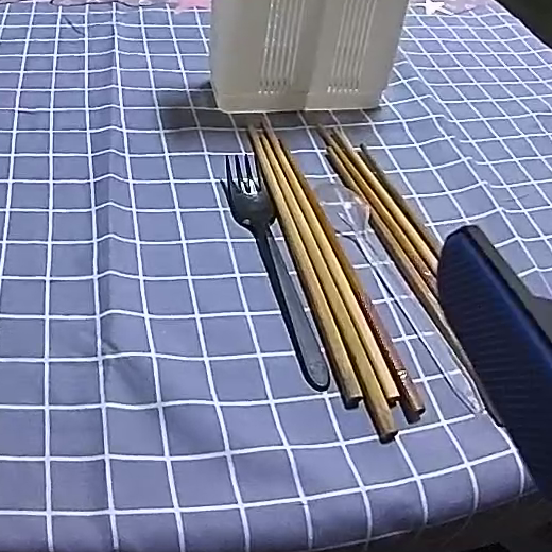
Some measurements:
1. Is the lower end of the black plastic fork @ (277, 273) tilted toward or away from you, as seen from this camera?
toward
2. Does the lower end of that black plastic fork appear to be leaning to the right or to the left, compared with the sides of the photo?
right
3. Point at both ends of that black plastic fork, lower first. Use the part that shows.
(323, 390) and (230, 156)
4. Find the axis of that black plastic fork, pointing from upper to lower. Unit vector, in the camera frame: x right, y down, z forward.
x=0.29, y=0.74, z=-0.61
